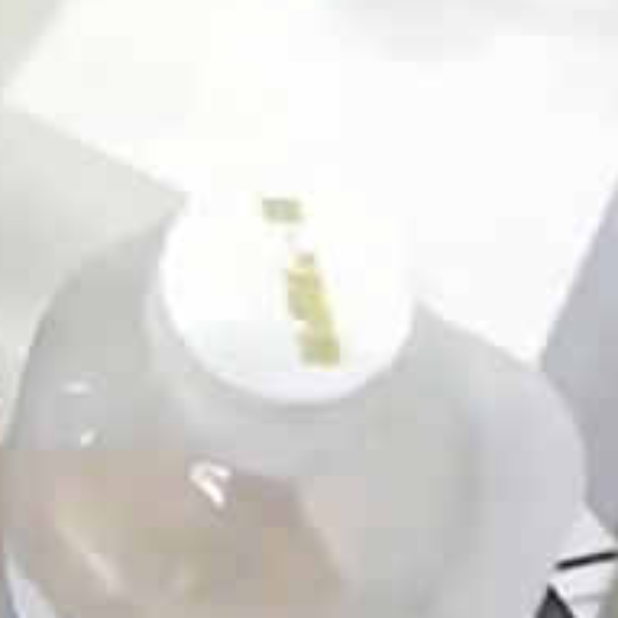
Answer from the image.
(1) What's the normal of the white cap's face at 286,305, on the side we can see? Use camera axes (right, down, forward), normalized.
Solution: x=0.15, y=-0.27, z=-0.95
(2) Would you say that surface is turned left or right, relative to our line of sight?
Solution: Right
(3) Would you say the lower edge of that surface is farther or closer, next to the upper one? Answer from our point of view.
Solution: Closer
